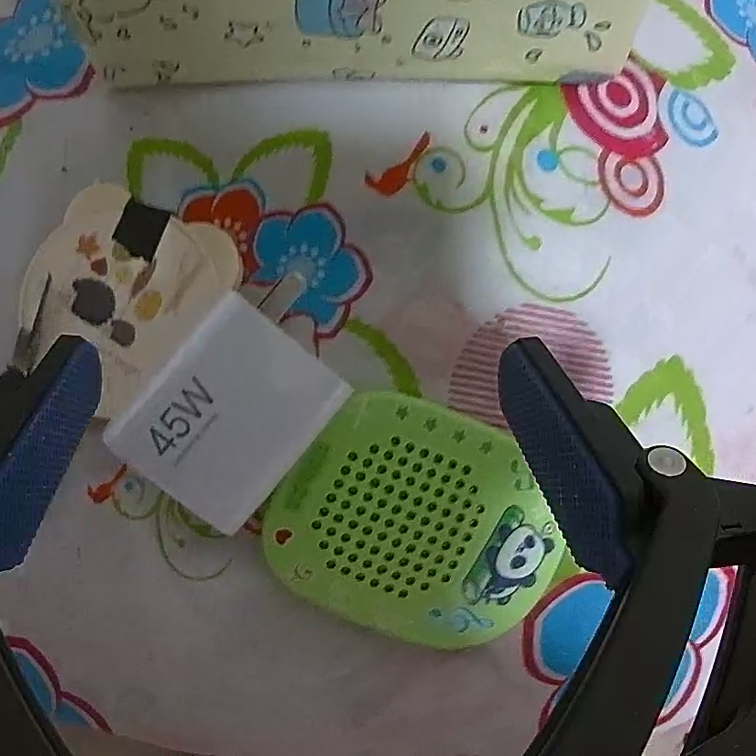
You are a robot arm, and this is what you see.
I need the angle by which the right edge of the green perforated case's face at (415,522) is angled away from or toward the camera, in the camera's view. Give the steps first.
Normal (right, down, forward): x=0.06, y=-0.11, z=-0.99
Result: Away from the camera by 7°.
